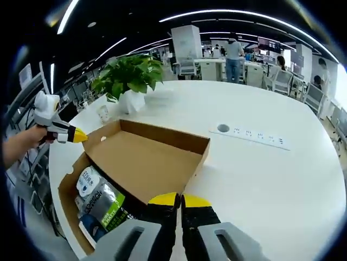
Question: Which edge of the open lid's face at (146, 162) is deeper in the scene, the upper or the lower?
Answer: the upper edge

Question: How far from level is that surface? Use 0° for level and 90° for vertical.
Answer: 12°

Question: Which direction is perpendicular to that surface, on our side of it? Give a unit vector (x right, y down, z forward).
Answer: (-0.06, -0.88, -0.47)

